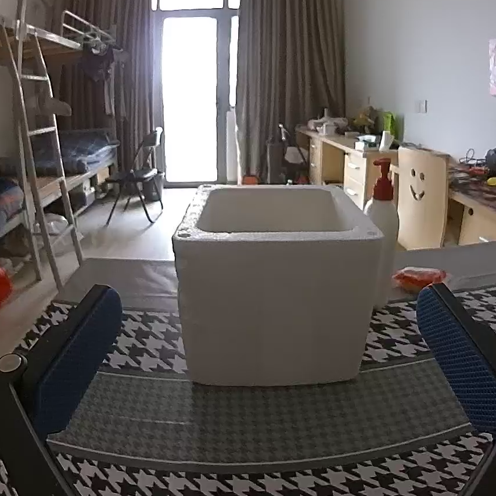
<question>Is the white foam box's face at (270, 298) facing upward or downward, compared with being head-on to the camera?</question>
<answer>down</answer>
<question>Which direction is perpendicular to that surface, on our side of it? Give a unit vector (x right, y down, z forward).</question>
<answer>[0.00, 0.41, -0.91]</answer>
